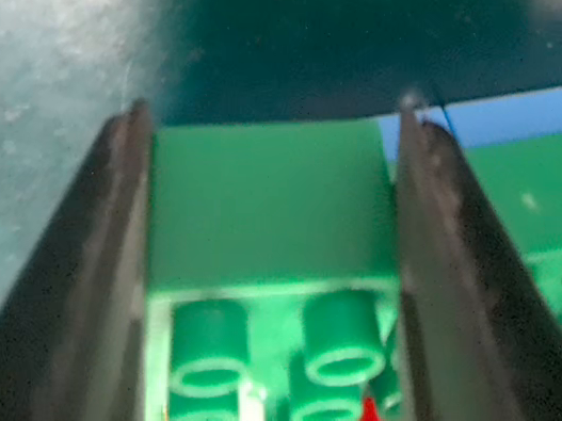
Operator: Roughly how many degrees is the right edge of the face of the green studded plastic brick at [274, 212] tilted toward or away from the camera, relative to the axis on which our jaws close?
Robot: Away from the camera by 7°
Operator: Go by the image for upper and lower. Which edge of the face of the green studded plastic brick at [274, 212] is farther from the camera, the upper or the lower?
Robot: The upper edge
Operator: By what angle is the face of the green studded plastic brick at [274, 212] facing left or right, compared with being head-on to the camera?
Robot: Right by 7°
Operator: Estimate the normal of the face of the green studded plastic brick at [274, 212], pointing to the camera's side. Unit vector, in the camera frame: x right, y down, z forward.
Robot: (0.12, -0.43, -0.89)
